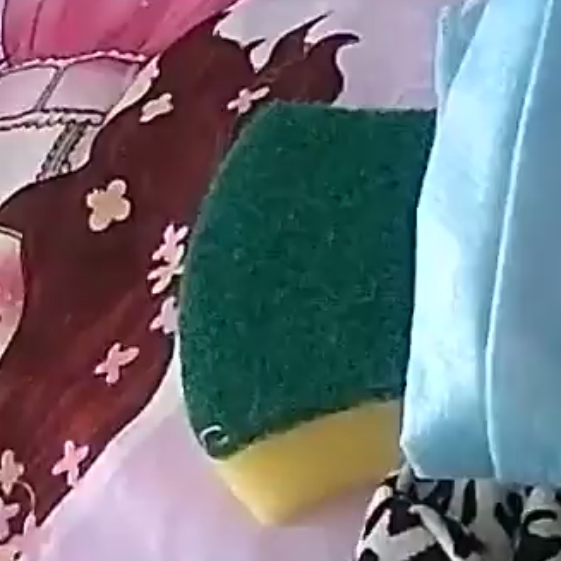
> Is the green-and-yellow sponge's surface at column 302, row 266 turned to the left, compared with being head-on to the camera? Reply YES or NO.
YES
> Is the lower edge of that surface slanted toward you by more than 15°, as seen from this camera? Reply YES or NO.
YES
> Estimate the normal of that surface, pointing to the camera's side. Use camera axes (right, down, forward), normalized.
[-0.33, -0.57, -0.75]
